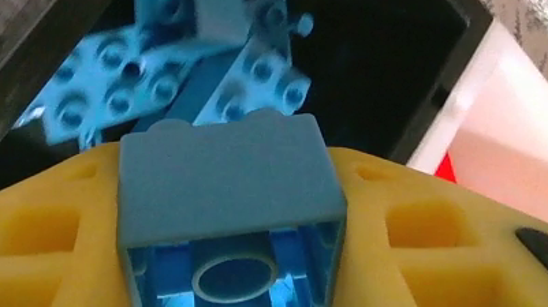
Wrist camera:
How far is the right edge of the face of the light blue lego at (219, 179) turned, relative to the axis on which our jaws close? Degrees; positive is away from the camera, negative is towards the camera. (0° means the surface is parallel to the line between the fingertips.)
-3
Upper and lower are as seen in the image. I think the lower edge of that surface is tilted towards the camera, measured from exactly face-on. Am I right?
yes
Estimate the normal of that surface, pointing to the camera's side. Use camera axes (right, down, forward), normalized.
[0.00, -0.65, -0.76]
